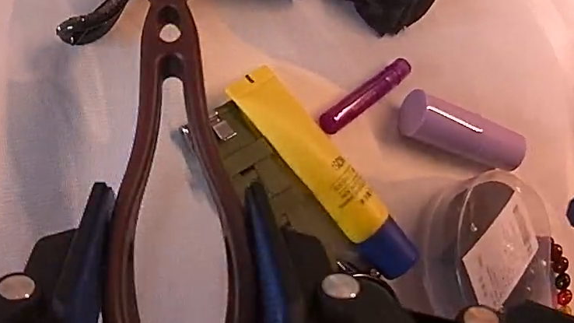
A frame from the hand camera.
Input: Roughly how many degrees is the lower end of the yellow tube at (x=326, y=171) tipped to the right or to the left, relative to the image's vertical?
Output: 39 deg right
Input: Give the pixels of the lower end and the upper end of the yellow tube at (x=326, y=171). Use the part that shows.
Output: (x=405, y=271) and (x=243, y=73)
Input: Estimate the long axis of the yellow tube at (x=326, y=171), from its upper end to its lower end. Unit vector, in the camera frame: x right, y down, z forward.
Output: [0.64, 0.77, -0.01]
